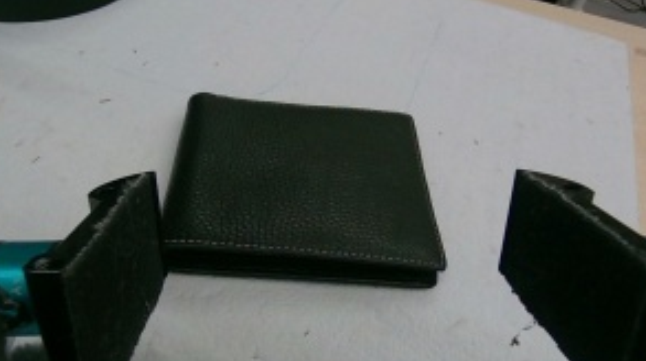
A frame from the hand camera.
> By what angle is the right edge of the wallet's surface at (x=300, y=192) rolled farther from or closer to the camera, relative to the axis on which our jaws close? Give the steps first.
Normal (right, down, forward): [0.14, -0.70, -0.70]
Line between the fingertips: [1.00, 0.01, 0.06]
Result: 5° farther from the camera.
